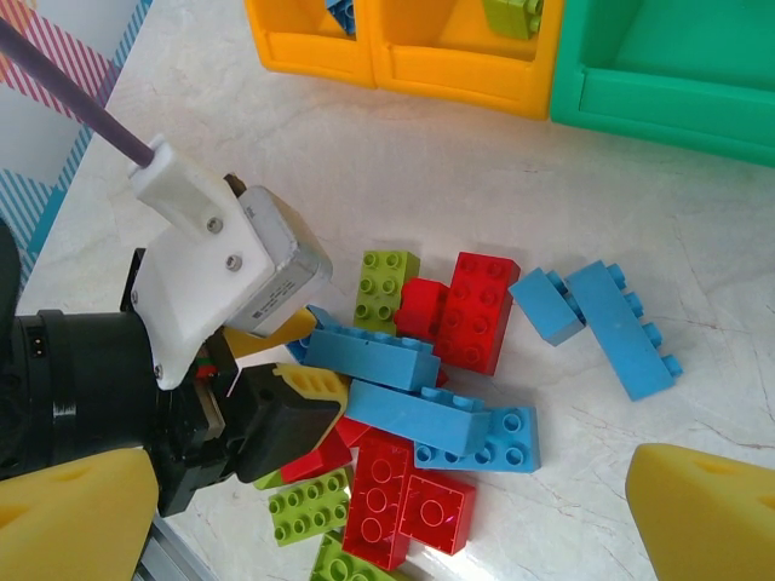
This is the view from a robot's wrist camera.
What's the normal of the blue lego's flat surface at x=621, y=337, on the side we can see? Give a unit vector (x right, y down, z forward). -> [-0.46, -0.21, -0.86]
